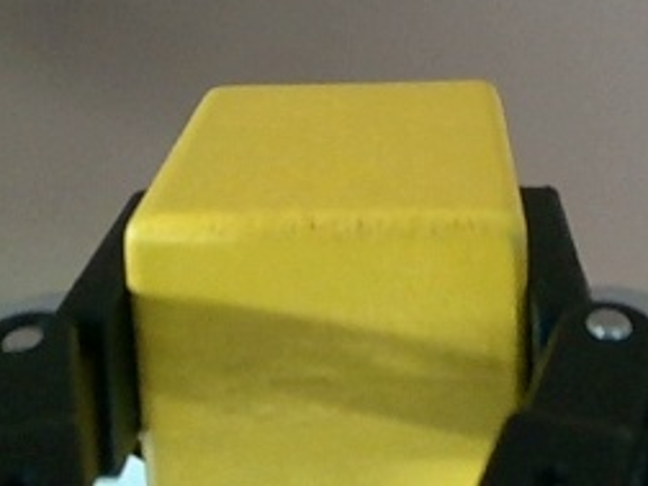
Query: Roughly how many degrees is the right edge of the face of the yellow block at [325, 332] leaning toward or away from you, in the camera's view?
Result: 7 deg toward
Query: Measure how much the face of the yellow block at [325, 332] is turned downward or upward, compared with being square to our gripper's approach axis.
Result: 1 deg down
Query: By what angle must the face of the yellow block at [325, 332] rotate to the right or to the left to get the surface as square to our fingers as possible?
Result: Turn it 2 deg right
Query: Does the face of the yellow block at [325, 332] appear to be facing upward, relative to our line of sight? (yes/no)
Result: No
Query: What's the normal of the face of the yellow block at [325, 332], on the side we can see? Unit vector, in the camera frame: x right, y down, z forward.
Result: x=-0.10, y=0.47, z=-0.88
